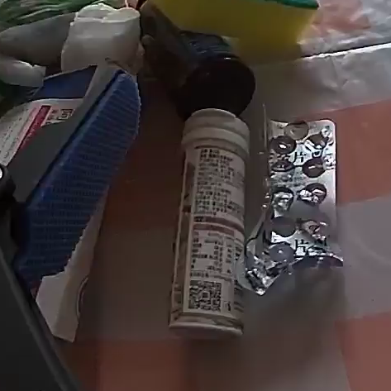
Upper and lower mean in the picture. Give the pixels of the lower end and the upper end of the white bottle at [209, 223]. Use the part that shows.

[200, 335] and [222, 110]

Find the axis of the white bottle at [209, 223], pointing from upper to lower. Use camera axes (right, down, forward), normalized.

[-0.13, 0.88, -0.45]

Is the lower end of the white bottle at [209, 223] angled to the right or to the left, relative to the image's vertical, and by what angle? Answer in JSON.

{"direction": "left", "degrees": 6}

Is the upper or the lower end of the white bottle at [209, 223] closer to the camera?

the lower end

